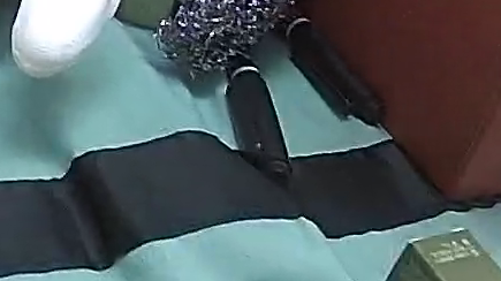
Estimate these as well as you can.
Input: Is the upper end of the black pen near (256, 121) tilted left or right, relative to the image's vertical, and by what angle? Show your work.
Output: Ends: upper (237, 58); lower (275, 184)
Result: 17 deg left.
